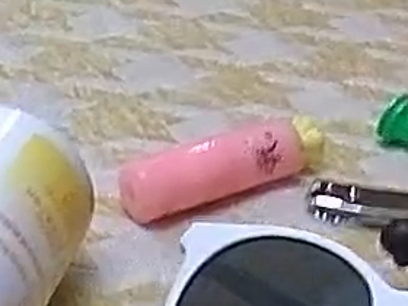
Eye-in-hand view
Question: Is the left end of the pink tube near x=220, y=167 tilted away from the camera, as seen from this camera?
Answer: no

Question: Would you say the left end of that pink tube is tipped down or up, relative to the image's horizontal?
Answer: down

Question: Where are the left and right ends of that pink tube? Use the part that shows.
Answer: x=119, y=200 and x=321, y=136

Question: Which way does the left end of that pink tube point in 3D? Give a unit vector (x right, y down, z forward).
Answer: [-0.86, 0.27, -0.43]

